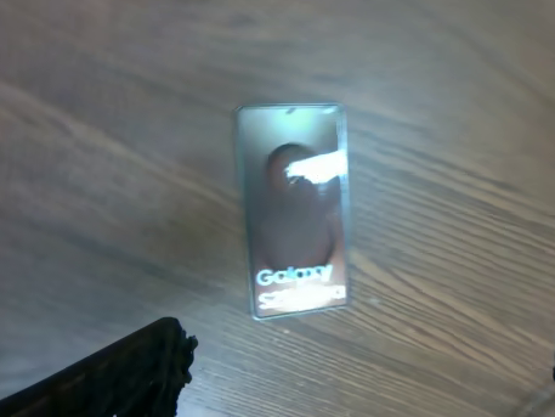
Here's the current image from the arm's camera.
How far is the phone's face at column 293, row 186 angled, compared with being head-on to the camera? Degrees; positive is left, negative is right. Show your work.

Normal (right, down, forward): x=0.04, y=0.20, z=-0.98
Result: -4

